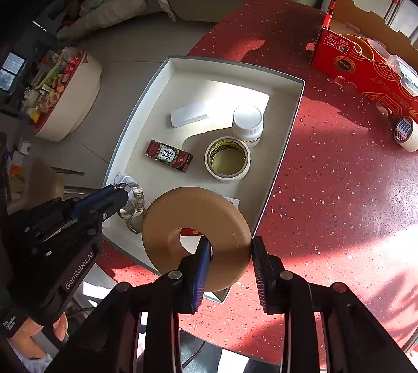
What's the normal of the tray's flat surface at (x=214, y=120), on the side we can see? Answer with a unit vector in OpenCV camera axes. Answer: x=-0.24, y=-0.10, z=-0.97
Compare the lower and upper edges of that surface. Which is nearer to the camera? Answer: The lower edge.
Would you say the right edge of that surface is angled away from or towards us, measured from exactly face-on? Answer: Towards.
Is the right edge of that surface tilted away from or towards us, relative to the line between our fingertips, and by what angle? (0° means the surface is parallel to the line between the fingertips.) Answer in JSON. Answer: {"direction": "towards", "degrees": 7}
